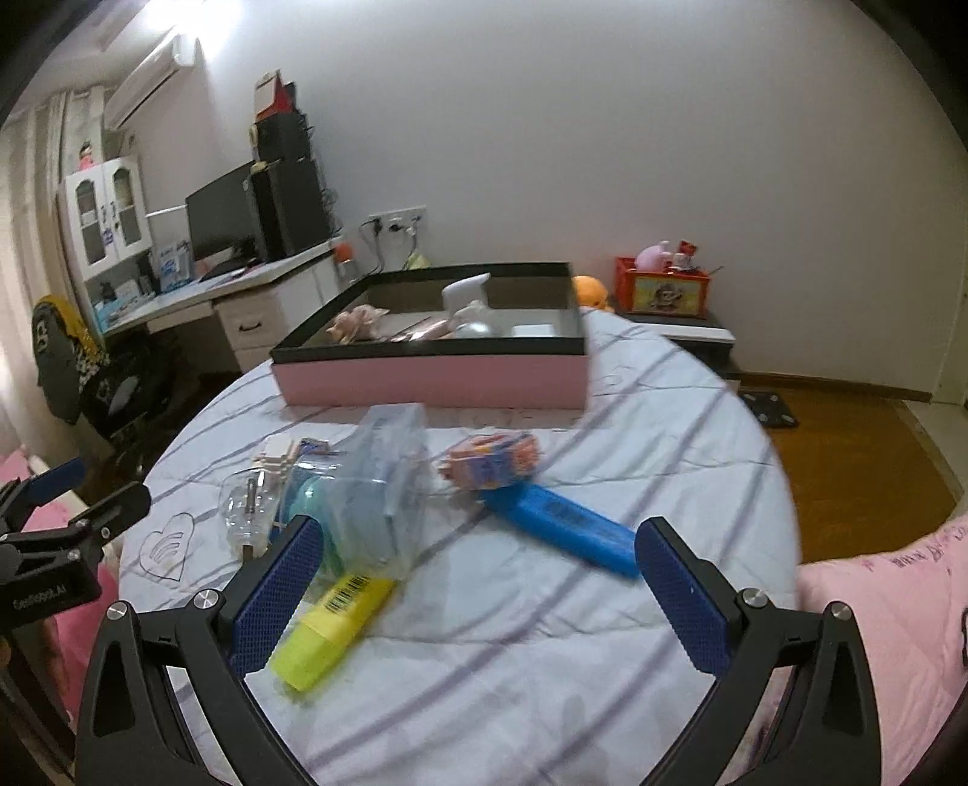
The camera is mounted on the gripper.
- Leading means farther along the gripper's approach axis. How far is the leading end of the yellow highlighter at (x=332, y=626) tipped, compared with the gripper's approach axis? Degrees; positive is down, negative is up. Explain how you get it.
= Ends: upper (x=379, y=568); lower (x=285, y=681)
Axis, lower to upper (right, down, forward): x=0.45, y=-0.48, z=0.75
Fingers: x=-0.02, y=-0.20, z=0.98
Result: -22
